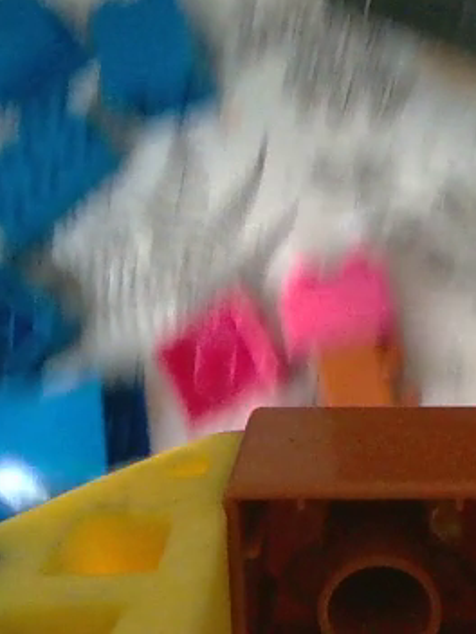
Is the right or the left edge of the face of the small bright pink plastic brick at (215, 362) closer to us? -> right
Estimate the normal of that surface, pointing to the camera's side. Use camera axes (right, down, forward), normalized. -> x=-0.30, y=-0.07, z=-0.95
